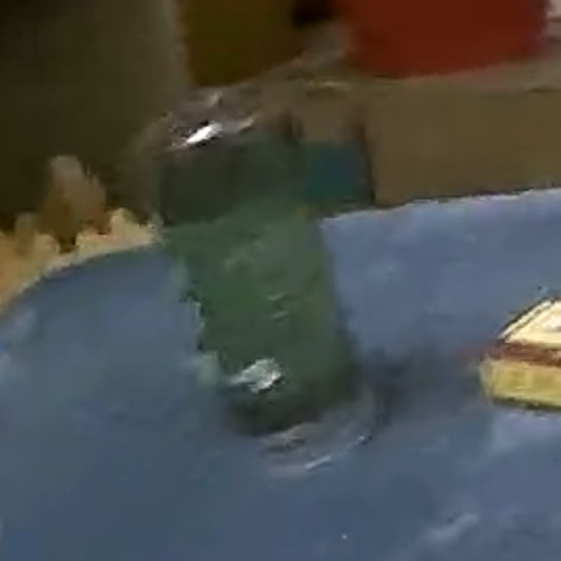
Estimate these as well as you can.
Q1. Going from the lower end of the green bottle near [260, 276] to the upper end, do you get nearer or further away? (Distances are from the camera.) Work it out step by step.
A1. Ends: upper [206, 92]; lower [320, 457]
Axis, lower to upper (right, down, forward): x=-0.29, y=-0.90, z=-0.33
Result: Nearer

